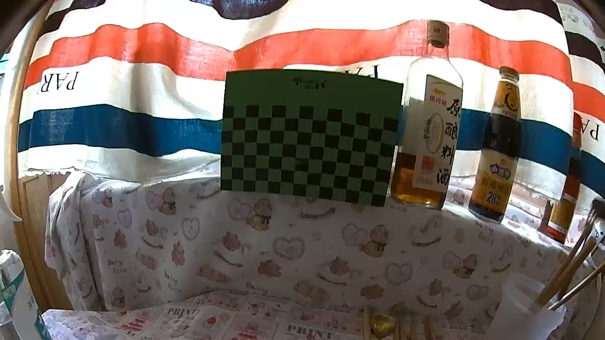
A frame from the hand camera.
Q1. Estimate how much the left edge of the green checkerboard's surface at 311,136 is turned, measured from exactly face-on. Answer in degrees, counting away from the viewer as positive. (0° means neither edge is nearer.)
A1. 5

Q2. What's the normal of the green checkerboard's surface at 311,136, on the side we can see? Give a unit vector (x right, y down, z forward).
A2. [-0.13, 0.14, -0.98]

